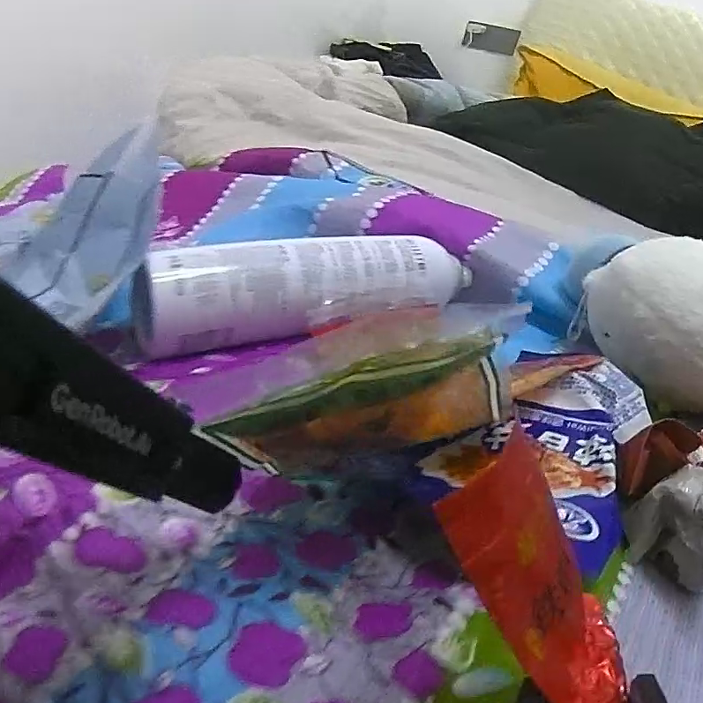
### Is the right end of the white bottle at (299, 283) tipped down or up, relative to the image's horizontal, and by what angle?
Up by 8°

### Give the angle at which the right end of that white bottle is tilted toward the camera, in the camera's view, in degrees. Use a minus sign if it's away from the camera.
-28

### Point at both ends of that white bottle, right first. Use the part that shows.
(469, 265) and (133, 314)

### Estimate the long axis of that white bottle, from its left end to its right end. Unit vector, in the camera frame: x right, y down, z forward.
(0.85, -0.15, 0.50)

